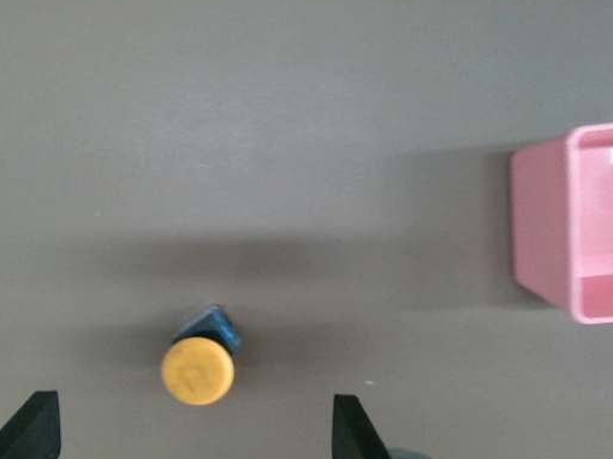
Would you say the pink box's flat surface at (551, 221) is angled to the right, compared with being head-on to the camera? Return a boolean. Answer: False
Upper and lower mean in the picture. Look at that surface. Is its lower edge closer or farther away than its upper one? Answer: Farther away.
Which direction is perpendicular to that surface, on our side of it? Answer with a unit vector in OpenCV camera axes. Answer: x=-1.00, y=0.08, z=-0.05
